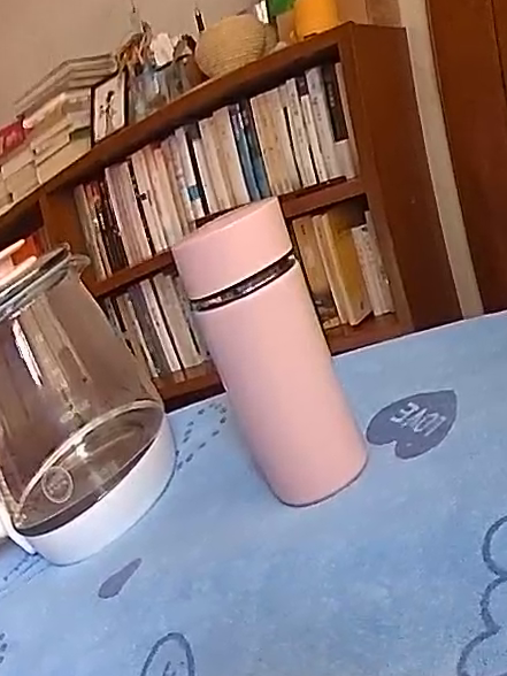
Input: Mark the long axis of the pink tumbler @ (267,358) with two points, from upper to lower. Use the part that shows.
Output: (222,215) and (324,497)
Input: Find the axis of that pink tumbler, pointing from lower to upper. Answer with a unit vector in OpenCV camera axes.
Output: [-0.37, -0.89, -0.26]
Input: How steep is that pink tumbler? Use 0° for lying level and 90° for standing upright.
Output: 89°.
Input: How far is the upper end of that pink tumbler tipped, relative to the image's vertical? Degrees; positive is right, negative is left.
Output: -20
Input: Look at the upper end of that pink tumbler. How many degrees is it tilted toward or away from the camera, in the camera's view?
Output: Toward by 18°.
